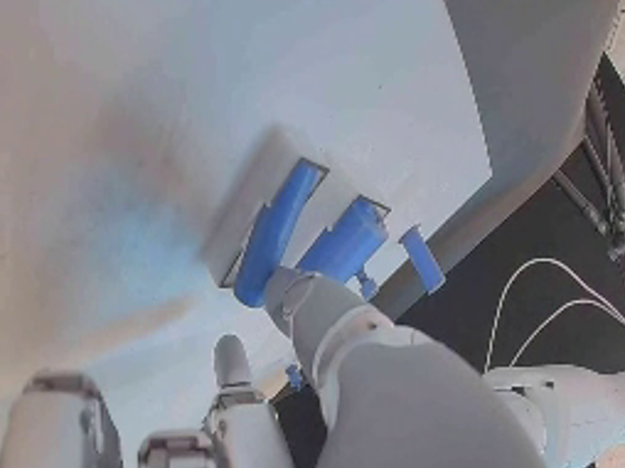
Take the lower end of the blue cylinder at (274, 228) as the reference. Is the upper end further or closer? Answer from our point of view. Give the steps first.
Ends: upper (312, 160); lower (238, 297)
Axis, lower to upper (right, down, forward): x=0.57, y=-0.75, z=-0.33
Result: Closer.

